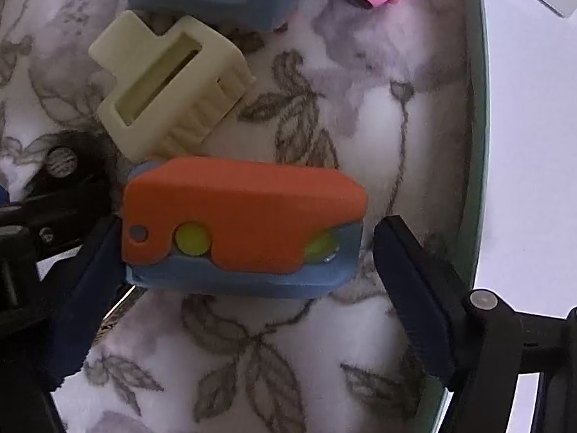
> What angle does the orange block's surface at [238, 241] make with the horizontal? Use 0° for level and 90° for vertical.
26 deg
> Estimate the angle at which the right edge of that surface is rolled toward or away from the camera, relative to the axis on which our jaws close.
6 deg away
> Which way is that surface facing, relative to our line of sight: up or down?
Down
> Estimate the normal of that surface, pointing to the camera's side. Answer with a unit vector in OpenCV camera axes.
(0.20, 0.23, -0.95)
